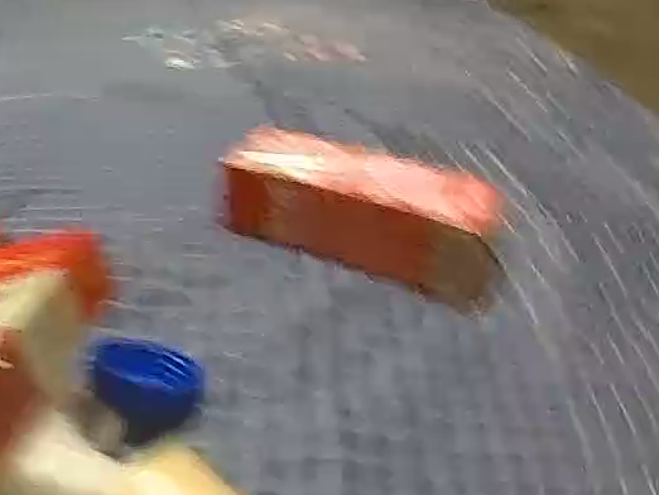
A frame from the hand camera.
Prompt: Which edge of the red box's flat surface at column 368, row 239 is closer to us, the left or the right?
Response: right

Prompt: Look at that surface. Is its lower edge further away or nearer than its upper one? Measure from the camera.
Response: further away

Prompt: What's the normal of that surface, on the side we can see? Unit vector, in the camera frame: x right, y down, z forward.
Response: [-0.38, 0.24, -0.90]

